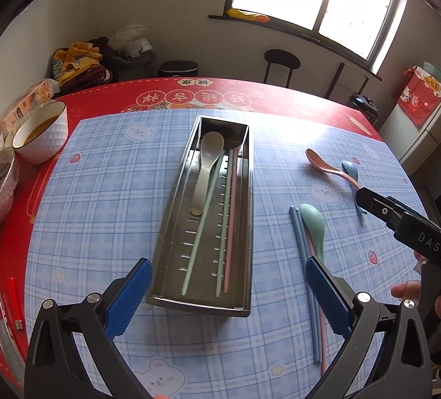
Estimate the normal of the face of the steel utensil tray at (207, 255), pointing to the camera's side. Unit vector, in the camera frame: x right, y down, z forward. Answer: (0.11, -0.54, -0.84)
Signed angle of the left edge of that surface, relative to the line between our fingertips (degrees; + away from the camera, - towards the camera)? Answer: -7
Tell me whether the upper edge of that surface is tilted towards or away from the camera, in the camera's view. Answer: away
